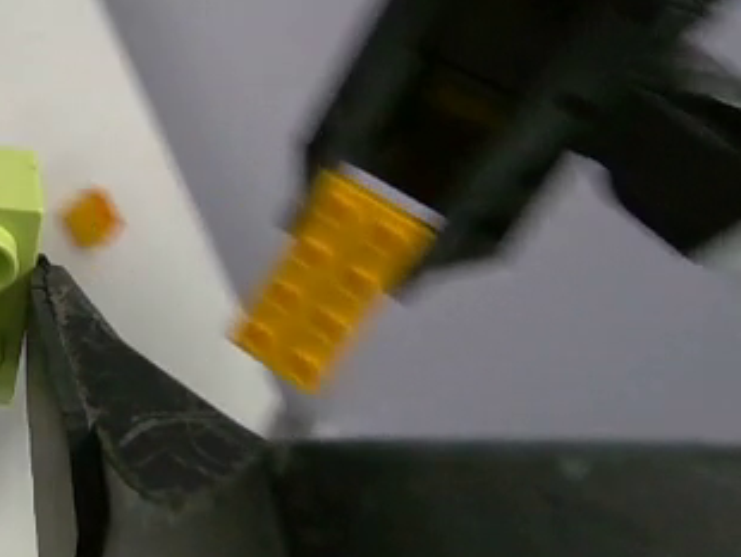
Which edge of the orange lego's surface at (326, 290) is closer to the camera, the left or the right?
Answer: Right.
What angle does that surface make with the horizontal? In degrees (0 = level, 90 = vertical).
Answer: 86°.
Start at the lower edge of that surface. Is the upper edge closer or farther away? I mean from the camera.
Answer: Closer.
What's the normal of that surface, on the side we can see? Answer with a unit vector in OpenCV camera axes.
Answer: x=-0.16, y=0.18, z=-0.97
